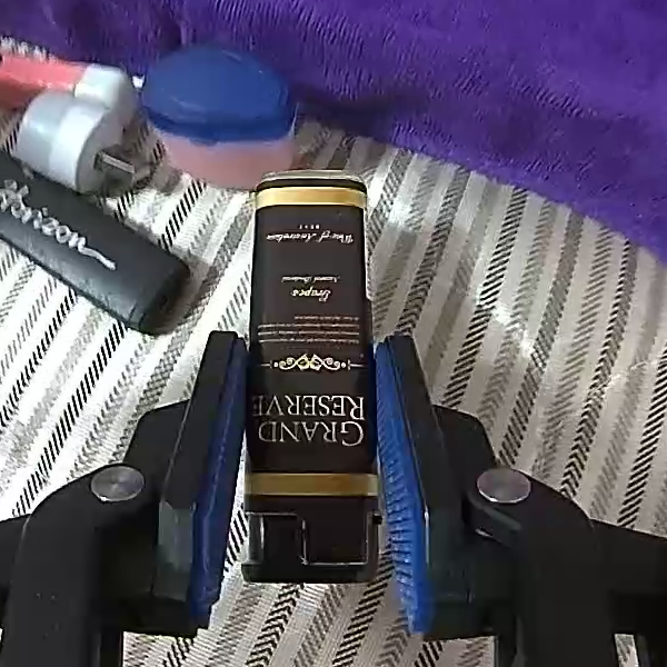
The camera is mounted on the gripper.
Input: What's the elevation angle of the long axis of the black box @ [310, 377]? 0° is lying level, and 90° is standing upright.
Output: 1°
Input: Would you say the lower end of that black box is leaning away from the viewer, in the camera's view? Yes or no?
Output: no
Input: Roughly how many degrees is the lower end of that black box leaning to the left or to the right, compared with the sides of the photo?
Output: 0°
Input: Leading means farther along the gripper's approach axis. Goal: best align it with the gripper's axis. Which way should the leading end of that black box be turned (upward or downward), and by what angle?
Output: turn it 42° downward
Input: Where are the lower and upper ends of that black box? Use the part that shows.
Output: [311, 582] and [309, 171]
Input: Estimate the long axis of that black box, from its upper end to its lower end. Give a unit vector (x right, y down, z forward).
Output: [0.02, 0.94, -0.34]
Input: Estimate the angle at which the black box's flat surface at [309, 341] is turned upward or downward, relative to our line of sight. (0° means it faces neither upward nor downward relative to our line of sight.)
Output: 20° upward
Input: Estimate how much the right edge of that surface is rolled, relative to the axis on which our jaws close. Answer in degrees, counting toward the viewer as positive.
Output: 1
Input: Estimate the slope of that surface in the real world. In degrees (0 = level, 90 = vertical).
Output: 4°
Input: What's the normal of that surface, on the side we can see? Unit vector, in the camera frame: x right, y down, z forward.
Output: [0.02, -0.35, -0.94]
